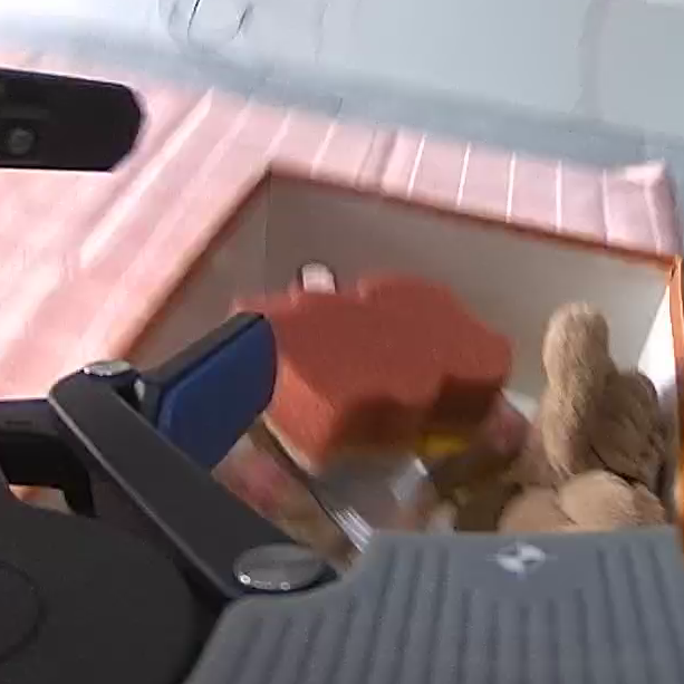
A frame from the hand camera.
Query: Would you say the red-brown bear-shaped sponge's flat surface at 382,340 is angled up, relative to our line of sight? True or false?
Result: true
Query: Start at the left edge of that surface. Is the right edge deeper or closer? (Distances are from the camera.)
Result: deeper
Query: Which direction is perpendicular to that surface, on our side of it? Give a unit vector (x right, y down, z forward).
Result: [0.30, -0.78, -0.55]
